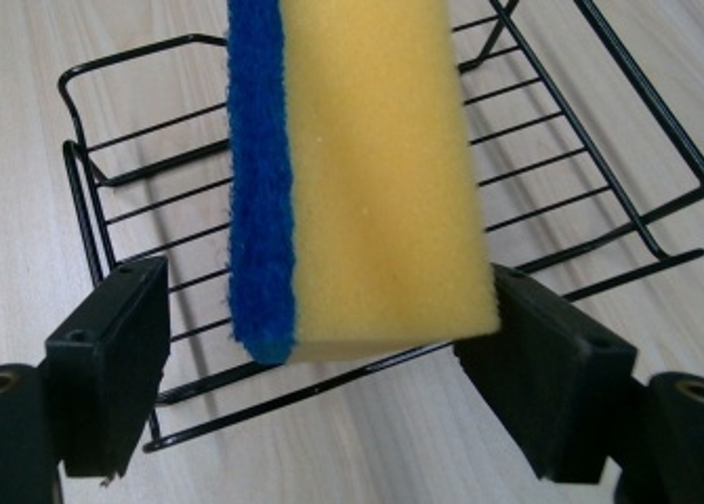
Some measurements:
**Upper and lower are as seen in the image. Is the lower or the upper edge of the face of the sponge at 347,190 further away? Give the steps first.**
Normal (right, down, forward): [0.16, -0.28, -0.95]
Result: upper

